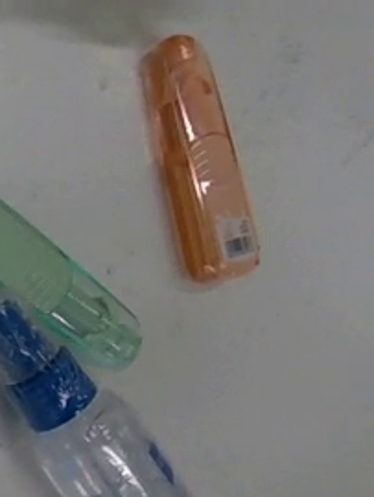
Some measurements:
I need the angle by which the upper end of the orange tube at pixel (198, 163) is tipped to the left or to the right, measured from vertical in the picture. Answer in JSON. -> {"direction": "left", "degrees": 12}
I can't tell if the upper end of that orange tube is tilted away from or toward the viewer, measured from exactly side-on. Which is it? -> Away
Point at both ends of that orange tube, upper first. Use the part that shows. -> (170, 37) and (224, 280)
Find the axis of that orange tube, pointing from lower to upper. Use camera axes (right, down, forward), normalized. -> [-0.25, -0.96, 0.13]
